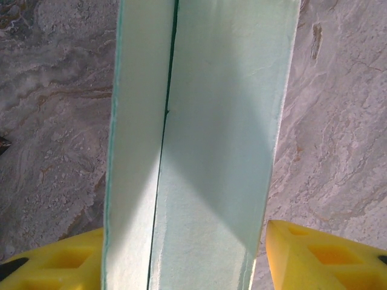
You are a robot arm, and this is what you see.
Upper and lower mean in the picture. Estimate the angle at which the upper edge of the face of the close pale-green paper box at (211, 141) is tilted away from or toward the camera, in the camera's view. Toward the camera by 7°
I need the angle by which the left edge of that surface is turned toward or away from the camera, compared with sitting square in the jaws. Toward the camera by 3°
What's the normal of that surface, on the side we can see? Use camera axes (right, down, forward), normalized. (0.02, 0.13, -0.99)
